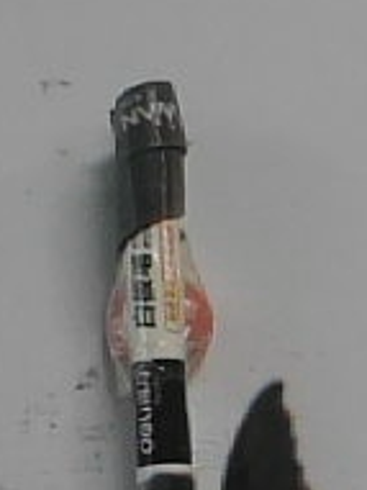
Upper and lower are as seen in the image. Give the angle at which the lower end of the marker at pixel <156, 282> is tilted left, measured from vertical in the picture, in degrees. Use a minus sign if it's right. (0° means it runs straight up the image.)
-2
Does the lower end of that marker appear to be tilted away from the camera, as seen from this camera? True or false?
false
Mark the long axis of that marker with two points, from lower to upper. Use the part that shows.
<164, 482> and <148, 84>
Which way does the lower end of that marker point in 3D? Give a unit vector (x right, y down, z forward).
x=0.04, y=0.95, z=-0.30
